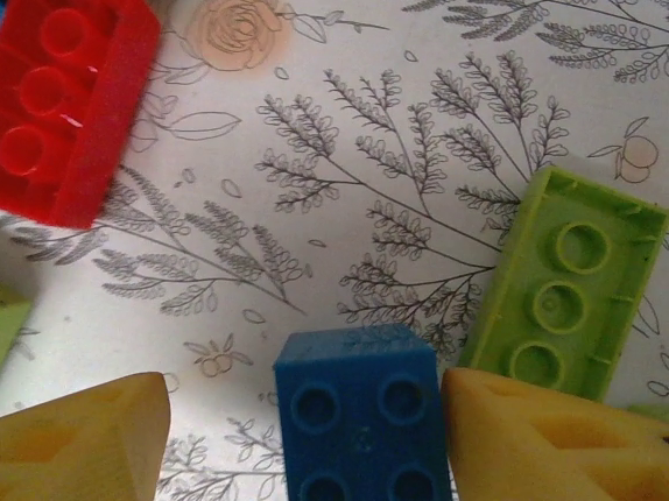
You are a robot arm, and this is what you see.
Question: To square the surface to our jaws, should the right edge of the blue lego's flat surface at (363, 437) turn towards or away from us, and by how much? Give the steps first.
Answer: Normal (right, down, forward): x=-0.02, y=0.00, z=-1.00
Line between the fingertips: x=1.00, y=-0.02, z=0.08
Result: turn it 5 deg away from us

